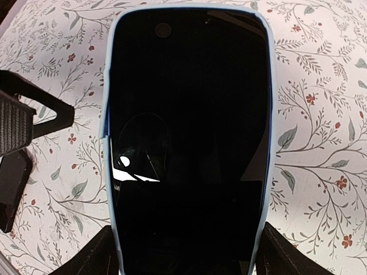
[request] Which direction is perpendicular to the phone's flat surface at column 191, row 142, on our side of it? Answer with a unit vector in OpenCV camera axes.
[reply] x=-0.01, y=0.11, z=-0.99
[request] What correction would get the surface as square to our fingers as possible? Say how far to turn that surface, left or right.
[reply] 0°
